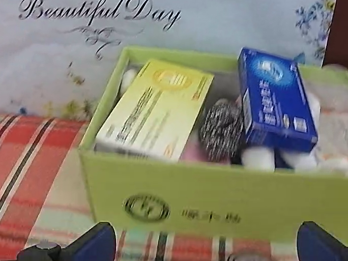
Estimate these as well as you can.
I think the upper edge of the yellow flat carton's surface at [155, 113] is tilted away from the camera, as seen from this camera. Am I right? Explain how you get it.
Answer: Normal (right, down, forward): x=0.10, y=-0.73, z=-0.68
Result: Yes
